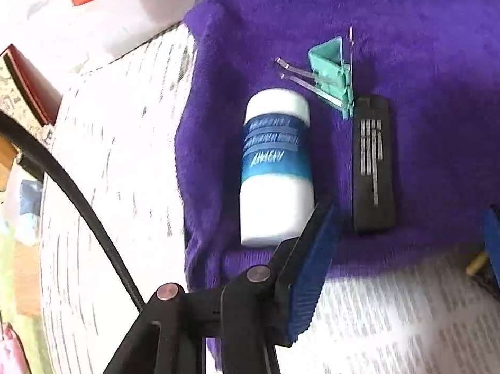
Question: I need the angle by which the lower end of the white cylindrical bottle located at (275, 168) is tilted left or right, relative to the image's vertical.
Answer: left by 1°

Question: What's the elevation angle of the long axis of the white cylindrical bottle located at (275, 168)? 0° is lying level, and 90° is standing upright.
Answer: 1°

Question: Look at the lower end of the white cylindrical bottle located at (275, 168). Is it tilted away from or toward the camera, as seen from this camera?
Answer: toward

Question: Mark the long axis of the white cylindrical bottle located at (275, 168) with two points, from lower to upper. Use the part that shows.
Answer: (276, 249) and (280, 88)

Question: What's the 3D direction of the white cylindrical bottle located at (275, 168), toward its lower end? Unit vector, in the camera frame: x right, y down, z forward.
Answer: (-0.05, 0.94, -0.35)

